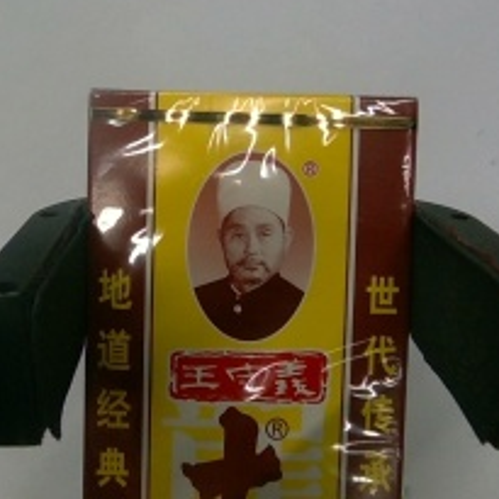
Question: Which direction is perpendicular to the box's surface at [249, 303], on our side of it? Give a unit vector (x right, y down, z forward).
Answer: (0.08, 0.10, -0.99)

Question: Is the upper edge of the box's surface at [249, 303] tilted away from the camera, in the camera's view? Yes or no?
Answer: No.

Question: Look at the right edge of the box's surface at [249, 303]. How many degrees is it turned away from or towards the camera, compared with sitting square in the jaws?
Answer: 1° towards.

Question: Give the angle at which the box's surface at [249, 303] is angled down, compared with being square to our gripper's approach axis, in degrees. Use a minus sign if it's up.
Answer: -16

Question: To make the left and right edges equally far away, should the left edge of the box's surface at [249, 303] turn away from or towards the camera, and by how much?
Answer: Turn it 5° away from the camera.

